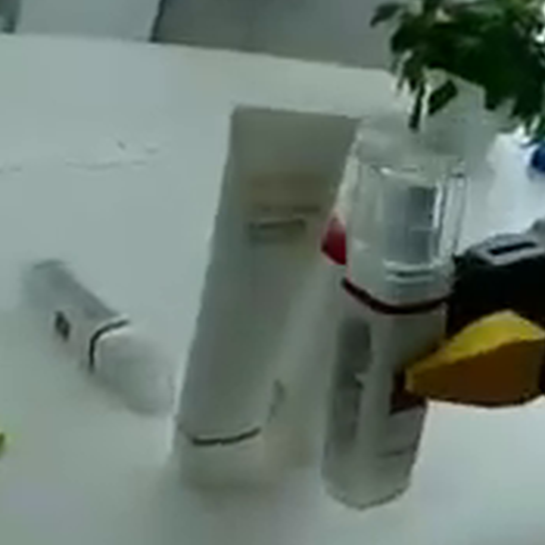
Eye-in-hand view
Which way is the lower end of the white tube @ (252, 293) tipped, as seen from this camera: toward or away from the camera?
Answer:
away from the camera
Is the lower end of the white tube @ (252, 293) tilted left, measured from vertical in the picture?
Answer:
yes
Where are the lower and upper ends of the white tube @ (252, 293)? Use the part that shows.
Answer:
(204, 482) and (301, 104)
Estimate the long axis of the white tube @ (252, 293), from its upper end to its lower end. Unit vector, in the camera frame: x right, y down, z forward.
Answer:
[-0.23, 0.87, 0.44]
